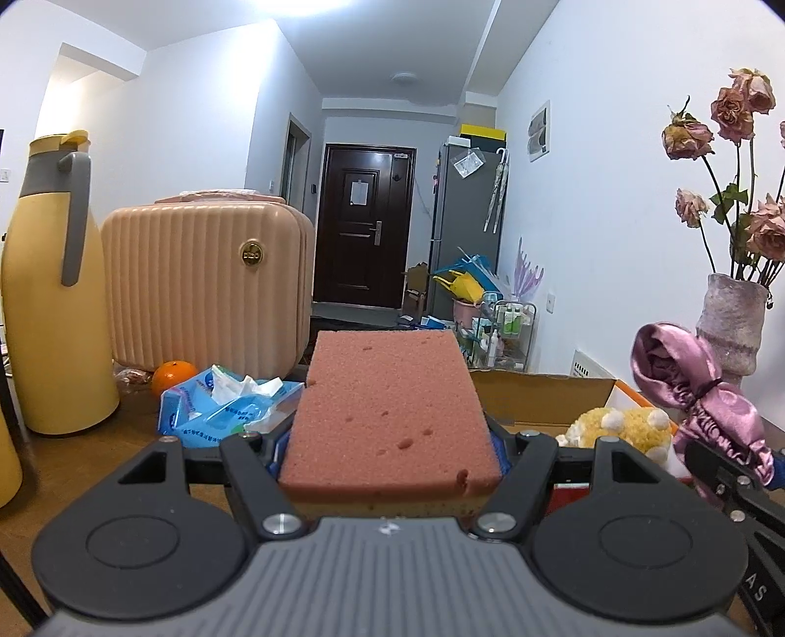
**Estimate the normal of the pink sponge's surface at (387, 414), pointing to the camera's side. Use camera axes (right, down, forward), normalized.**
x=0.01, y=-0.90, z=-0.43

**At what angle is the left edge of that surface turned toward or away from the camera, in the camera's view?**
0°

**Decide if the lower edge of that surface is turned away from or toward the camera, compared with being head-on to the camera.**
Toward

